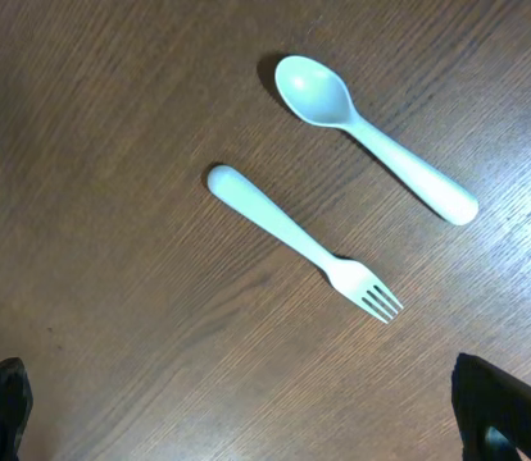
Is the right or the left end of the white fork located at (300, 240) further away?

Right

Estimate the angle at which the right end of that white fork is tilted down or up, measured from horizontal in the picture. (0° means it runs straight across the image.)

37° down

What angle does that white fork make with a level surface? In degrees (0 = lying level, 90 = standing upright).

2°

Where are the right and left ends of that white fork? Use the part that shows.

(397, 313) and (210, 172)

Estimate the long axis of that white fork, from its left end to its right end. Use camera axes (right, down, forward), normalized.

[0.79, 0.59, 0.18]

